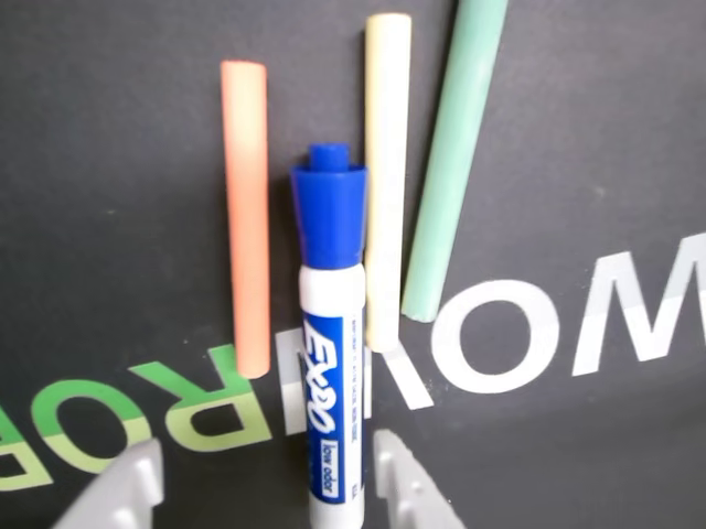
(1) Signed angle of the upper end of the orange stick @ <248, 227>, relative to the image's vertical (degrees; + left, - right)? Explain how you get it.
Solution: Ends: upper <241, 61>; lower <253, 378>
Result: 2
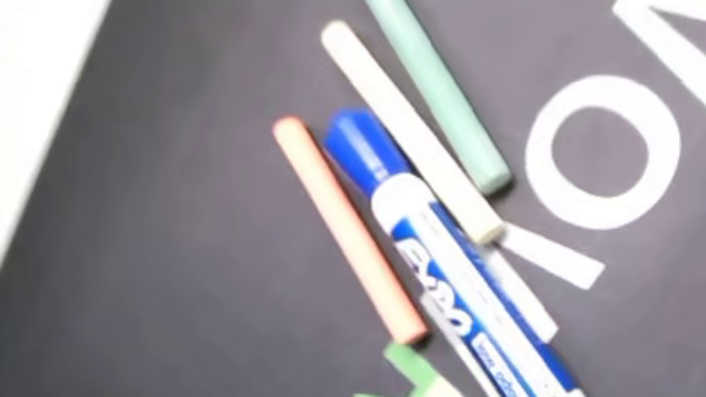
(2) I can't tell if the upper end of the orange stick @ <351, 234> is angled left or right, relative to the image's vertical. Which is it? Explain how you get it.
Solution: Ends: upper <282, 118>; lower <415, 341>
Result: Left.
